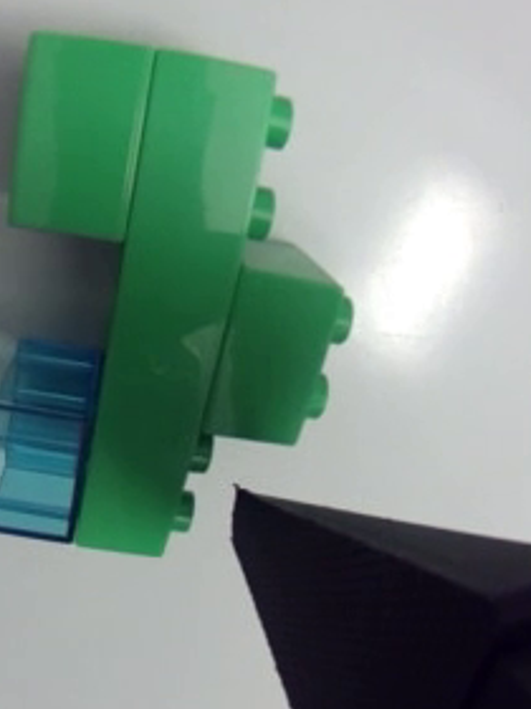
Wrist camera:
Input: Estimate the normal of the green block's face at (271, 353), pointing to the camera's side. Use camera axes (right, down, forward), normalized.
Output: (0.21, 0.40, -0.89)
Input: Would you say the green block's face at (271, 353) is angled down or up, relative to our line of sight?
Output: Down
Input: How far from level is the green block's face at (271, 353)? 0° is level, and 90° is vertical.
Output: 1°
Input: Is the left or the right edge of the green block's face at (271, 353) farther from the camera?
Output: Right
